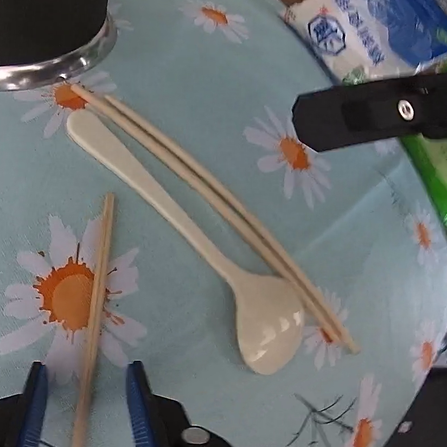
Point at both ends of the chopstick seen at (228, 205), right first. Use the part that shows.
(355, 354) and (74, 81)
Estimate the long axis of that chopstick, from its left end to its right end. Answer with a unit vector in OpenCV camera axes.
(0.72, 0.69, 0.11)
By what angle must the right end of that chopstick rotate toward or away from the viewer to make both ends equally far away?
turn it 7 degrees toward the viewer
